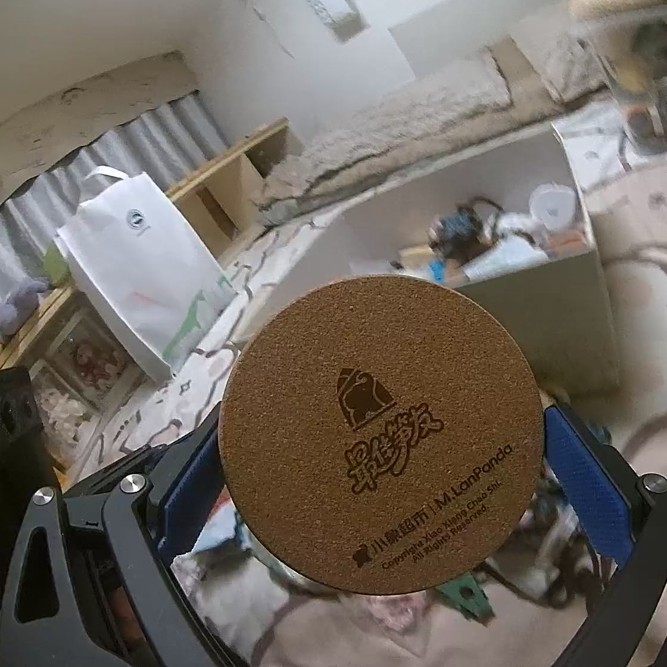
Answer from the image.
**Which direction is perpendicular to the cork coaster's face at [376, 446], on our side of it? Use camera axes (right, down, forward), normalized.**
(0.02, -0.21, -0.98)

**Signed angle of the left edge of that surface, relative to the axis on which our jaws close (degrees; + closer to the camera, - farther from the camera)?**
10

